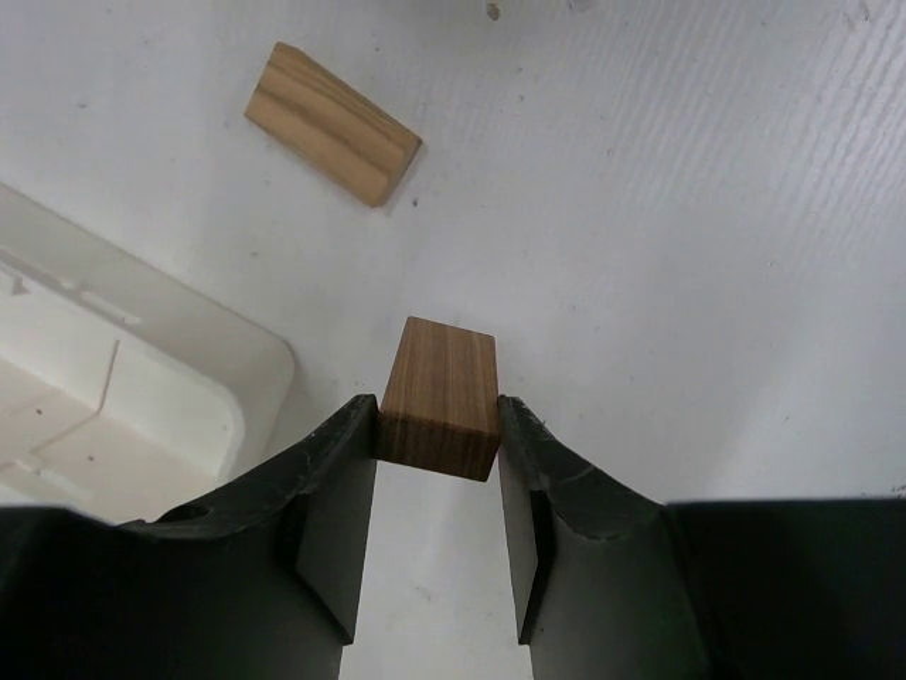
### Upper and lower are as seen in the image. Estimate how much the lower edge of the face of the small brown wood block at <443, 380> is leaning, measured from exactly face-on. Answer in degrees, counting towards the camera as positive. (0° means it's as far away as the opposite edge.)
60

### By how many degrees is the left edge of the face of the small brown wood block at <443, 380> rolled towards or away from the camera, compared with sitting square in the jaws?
12 degrees towards

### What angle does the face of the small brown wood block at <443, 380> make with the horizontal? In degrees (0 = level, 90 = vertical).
84 degrees

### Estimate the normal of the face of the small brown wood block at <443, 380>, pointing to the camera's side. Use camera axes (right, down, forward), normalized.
[0.20, -0.88, -0.43]

